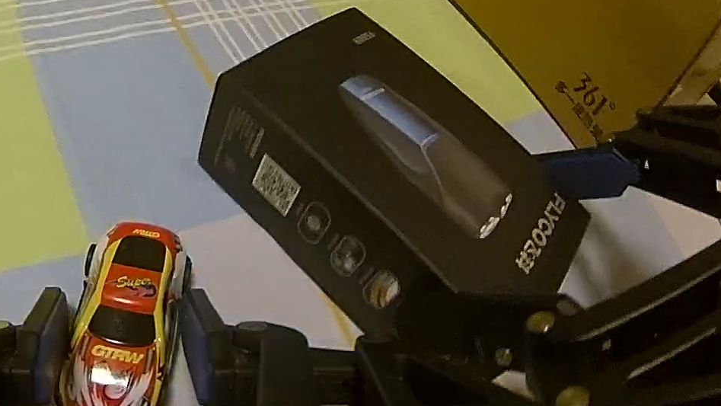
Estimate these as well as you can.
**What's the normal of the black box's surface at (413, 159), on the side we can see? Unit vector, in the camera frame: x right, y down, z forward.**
[0.38, -0.54, -0.75]

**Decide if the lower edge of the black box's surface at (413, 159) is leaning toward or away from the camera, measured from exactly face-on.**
Toward the camera.

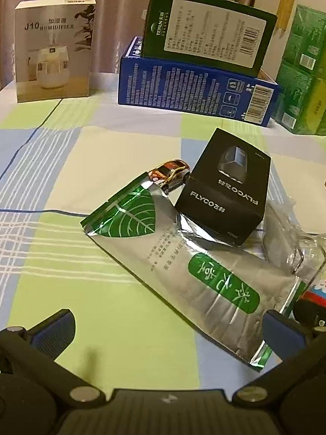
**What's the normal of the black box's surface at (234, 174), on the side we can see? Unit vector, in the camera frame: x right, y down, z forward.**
[0.29, -0.63, -0.72]

